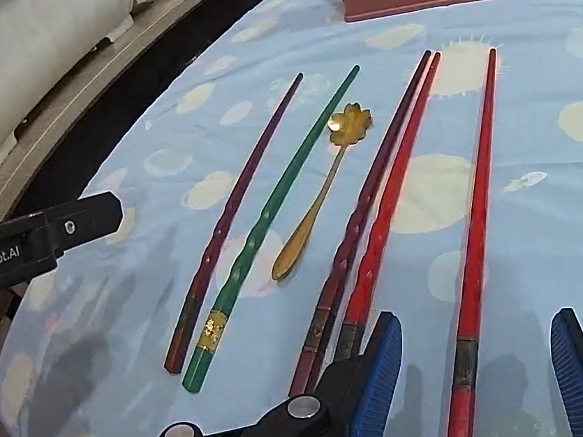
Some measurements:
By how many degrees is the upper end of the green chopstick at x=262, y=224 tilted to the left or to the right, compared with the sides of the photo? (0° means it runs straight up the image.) right by 28 deg
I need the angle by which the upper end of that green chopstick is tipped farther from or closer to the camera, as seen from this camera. farther by 34 deg
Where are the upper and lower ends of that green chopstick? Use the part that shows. x=358, y=66 and x=188, y=391
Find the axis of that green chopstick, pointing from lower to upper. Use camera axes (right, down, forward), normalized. (0.40, -0.77, 0.51)
